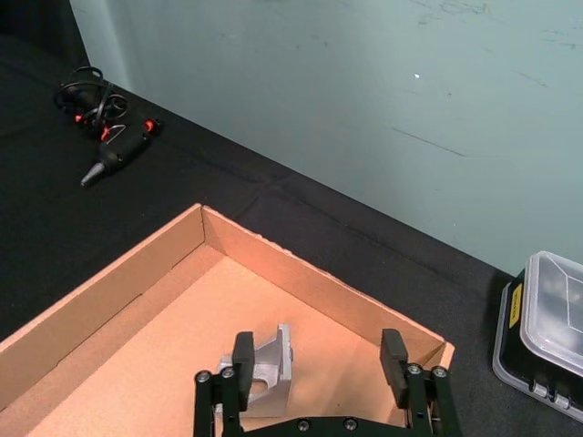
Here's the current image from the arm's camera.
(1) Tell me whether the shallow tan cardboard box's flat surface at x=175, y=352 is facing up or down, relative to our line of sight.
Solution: up
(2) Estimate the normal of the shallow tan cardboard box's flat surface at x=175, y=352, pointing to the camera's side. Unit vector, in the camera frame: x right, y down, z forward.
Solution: [0.12, -0.72, -0.68]
